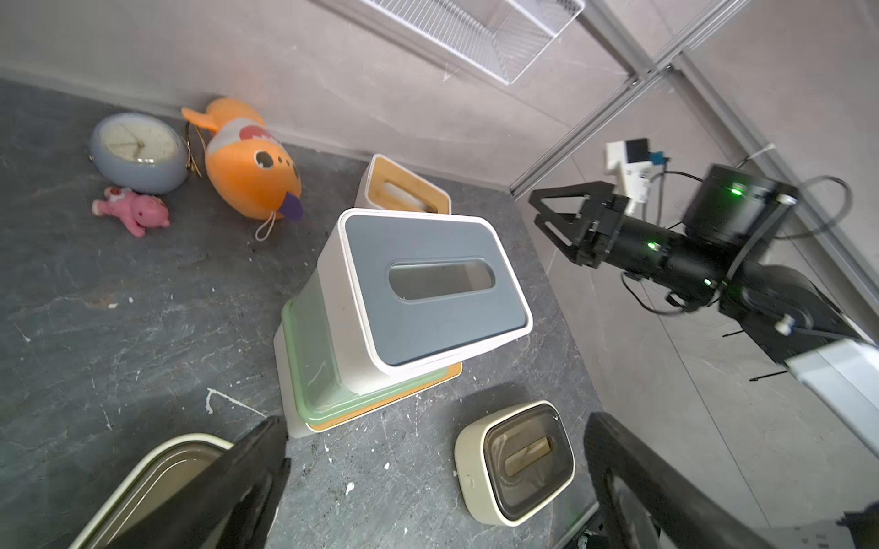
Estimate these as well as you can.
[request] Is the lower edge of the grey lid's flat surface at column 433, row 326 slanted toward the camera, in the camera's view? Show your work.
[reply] Normal (right, down, forward): x=0.55, y=-0.45, z=-0.70
Result: Yes.
